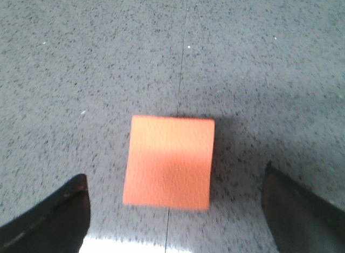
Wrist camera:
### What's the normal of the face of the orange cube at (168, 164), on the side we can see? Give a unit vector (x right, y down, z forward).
x=-0.10, y=-0.24, z=-0.97

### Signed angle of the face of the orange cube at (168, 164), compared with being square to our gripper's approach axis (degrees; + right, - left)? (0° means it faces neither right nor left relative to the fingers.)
-6

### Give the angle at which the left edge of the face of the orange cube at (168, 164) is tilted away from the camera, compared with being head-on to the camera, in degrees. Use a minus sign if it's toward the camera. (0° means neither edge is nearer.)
6

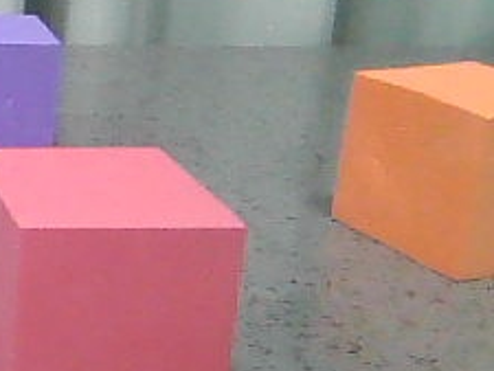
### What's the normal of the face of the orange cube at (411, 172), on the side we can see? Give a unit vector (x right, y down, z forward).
x=-0.77, y=0.14, z=-0.62

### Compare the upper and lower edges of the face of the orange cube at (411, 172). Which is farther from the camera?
Lower.

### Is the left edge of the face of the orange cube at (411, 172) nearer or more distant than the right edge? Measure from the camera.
More distant.

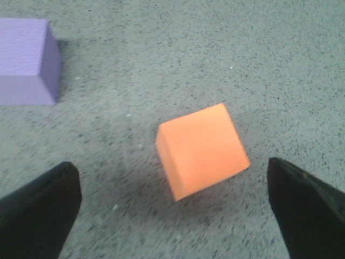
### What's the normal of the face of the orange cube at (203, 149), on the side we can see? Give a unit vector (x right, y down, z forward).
x=0.12, y=-0.34, z=-0.93

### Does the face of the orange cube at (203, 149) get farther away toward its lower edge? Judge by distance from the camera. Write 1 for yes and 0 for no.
0

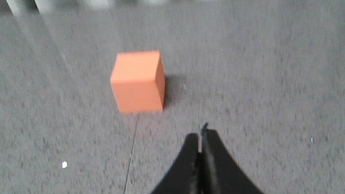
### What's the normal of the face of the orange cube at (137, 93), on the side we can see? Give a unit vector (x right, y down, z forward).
x=-0.02, y=0.70, z=-0.71

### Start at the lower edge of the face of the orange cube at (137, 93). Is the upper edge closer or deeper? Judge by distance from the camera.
Closer.

